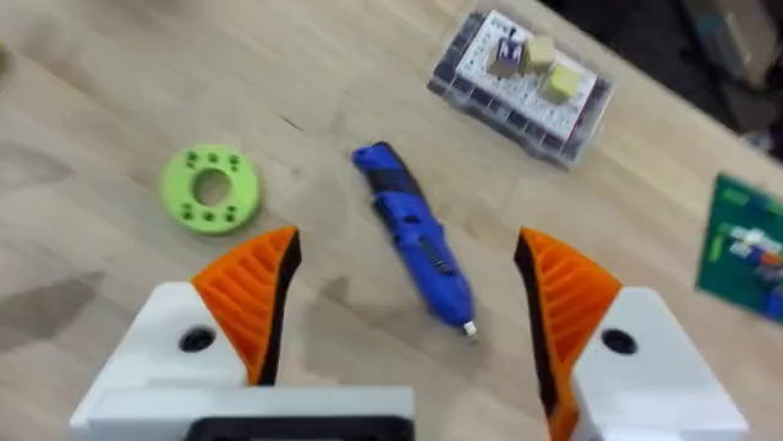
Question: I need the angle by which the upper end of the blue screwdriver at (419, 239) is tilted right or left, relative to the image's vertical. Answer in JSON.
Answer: {"direction": "left", "degrees": 27}

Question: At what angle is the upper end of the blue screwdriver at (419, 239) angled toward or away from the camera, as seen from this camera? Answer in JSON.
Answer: {"direction": "away", "degrees": 2}

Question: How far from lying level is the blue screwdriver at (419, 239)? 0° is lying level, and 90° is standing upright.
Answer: 3 degrees

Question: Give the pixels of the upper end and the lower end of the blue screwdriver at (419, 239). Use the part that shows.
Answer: (370, 142) and (470, 340)

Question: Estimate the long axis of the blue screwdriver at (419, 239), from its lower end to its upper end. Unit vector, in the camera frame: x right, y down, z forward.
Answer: (-0.45, -0.89, 0.10)

